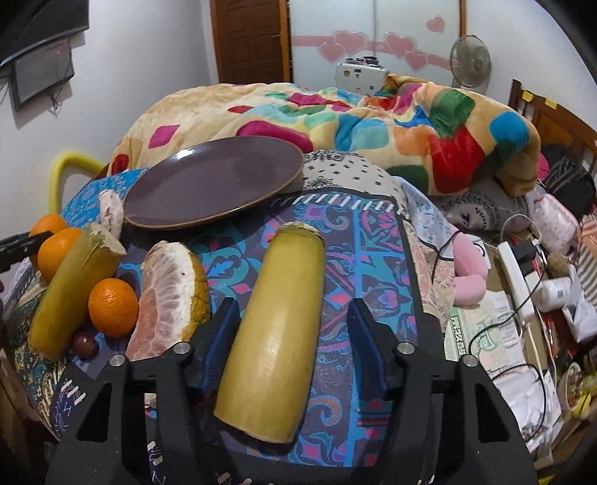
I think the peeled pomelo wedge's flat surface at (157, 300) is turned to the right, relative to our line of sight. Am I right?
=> no
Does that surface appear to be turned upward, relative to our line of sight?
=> yes
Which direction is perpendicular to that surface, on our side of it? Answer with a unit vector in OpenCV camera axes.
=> x=-0.31, y=-0.62, z=-0.72
